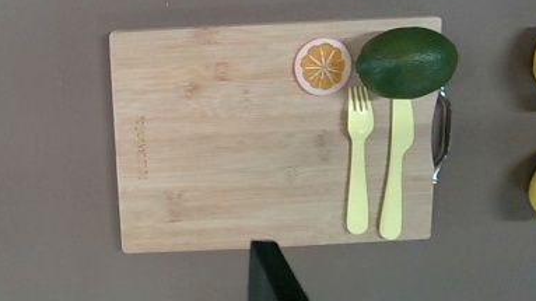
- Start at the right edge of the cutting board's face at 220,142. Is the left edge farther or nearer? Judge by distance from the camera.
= Nearer.
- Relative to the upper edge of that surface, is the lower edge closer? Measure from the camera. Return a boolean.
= False
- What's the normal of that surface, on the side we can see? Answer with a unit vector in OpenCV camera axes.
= [0.22, 0.34, -0.92]
